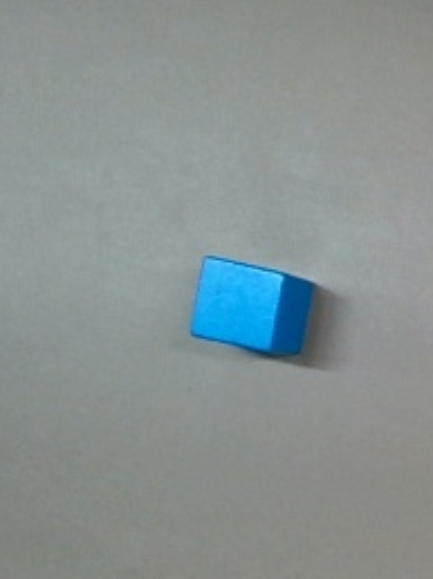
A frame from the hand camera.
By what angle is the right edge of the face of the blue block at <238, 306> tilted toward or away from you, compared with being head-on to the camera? 22 deg toward.
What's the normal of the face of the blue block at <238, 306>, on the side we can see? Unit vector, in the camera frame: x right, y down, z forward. x=-0.38, y=-0.09, z=-0.92
